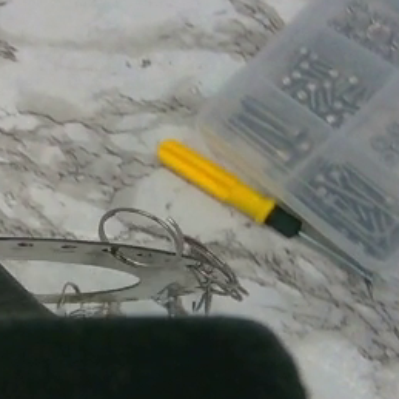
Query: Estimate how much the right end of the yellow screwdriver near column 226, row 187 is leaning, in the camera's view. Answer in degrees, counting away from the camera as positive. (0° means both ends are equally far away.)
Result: -6
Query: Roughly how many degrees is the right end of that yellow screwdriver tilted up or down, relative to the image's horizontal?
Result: 31° down
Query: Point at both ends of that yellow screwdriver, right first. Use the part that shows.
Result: column 300, row 232 and column 158, row 146
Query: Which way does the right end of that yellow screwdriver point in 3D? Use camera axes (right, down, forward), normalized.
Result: x=0.83, y=0.54, z=-0.13
